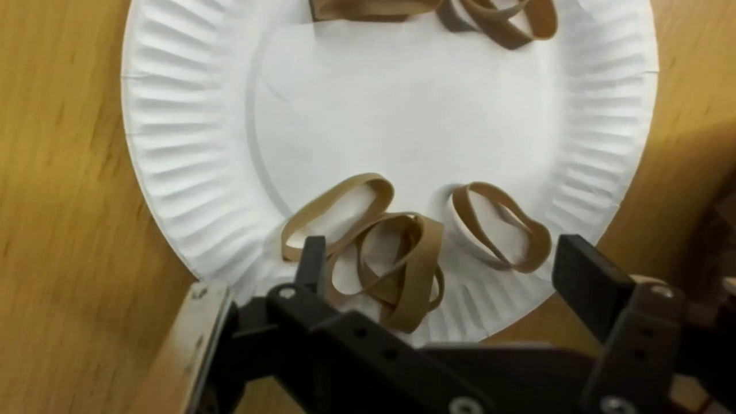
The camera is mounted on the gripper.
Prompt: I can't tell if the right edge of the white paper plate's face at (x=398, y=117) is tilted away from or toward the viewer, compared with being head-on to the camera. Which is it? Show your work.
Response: Normal (right, down, forward): x=0.21, y=0.20, z=-0.96
Result: Away

